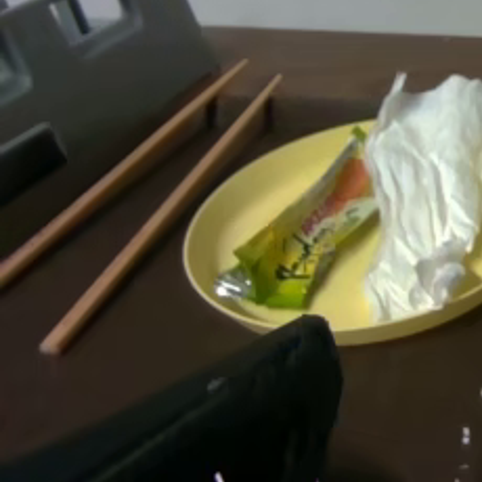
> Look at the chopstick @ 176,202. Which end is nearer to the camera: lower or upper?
the lower end
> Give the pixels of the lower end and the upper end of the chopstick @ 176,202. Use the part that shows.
44,353 and 283,78
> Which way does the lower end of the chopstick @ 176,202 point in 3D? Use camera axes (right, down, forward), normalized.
x=-0.37, y=0.65, z=-0.67
